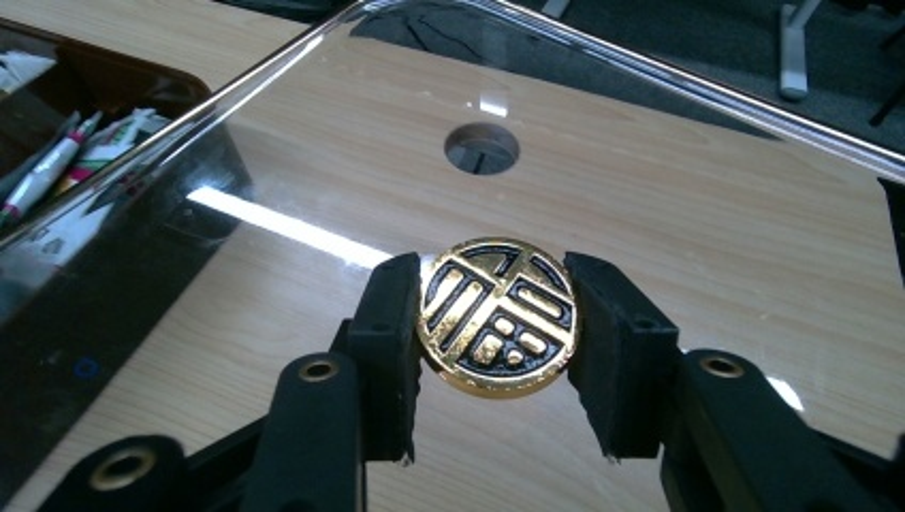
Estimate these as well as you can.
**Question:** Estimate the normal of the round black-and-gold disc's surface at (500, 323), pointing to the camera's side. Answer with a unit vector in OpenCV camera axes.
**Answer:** [-0.07, -0.59, -0.81]

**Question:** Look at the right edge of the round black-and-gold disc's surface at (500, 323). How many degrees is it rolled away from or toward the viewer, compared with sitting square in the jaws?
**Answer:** Toward by 4 deg

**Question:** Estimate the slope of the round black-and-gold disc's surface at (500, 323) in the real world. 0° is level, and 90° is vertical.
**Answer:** 6 deg

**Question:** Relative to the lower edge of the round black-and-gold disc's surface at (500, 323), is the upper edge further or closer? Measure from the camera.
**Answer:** Further

